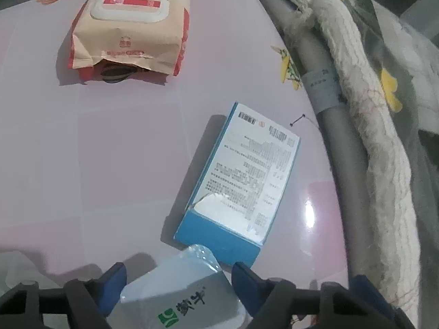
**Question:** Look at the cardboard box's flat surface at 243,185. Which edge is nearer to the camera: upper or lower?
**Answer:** lower

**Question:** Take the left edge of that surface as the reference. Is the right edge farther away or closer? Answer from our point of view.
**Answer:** farther away

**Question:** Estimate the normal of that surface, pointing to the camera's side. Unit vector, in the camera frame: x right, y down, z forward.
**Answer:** x=0.27, y=-0.28, z=-0.92

